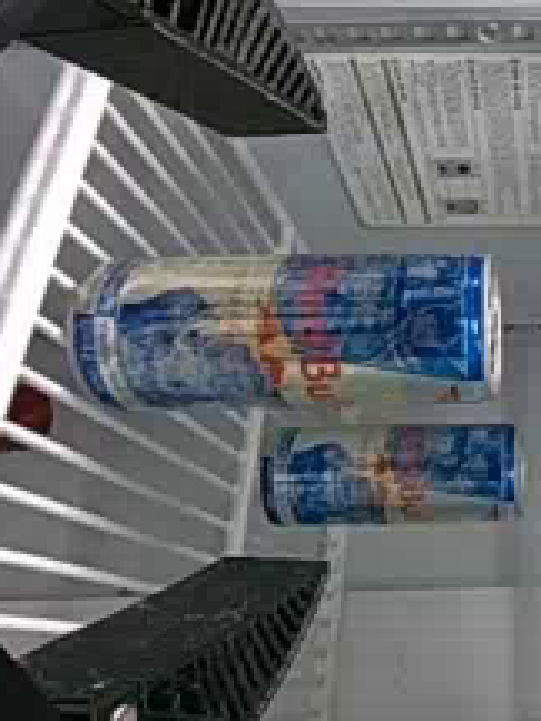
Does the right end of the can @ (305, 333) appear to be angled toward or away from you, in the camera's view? Toward
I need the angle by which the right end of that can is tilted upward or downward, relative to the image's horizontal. 0°
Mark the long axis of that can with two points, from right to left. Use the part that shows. (500, 335) and (69, 332)
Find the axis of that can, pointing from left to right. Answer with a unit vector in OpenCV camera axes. x=0.93, y=0.01, z=-0.37
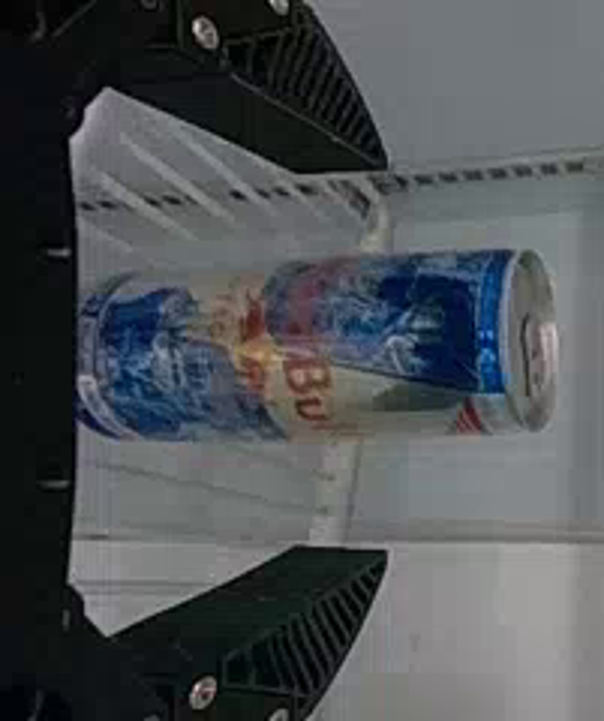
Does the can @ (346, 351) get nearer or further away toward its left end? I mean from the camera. Further away
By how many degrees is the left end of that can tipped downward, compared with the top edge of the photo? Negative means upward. 4
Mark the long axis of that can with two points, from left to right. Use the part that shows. (75, 369) and (557, 337)
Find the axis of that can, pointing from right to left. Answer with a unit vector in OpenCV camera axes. x=-0.84, y=0.06, z=0.54
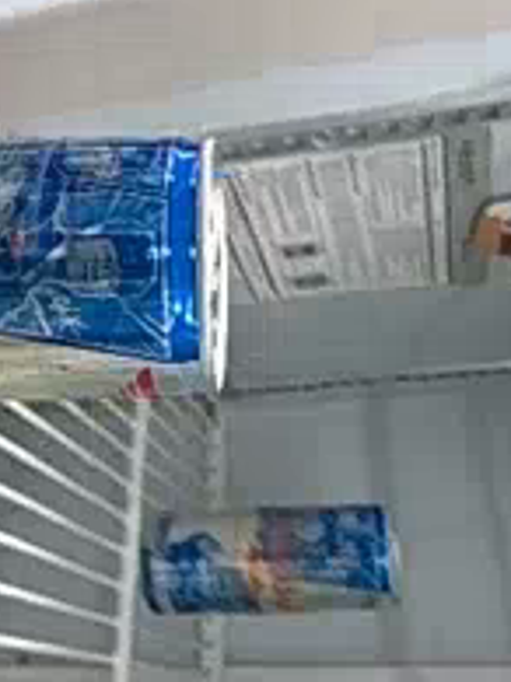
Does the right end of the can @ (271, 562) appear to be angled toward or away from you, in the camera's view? Toward
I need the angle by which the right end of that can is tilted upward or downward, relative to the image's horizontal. 4° up
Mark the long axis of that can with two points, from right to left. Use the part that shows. (397, 552) and (144, 571)
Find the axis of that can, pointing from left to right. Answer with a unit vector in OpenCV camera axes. x=0.98, y=-0.13, z=-0.16
